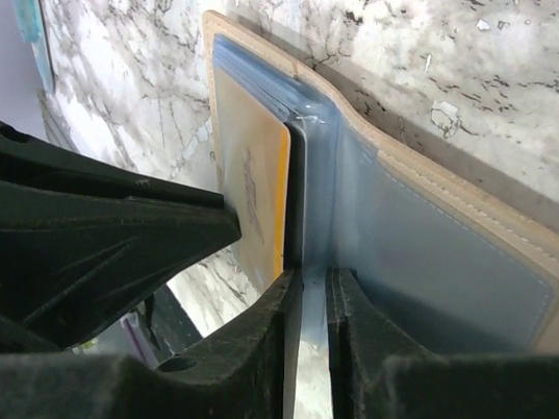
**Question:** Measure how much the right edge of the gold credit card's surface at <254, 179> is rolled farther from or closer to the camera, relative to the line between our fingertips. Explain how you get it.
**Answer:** Normal (right, down, forward): (-0.88, 0.21, -0.42)
Line between the fingertips: (0.99, -0.01, -0.11)
Result: closer by 56°

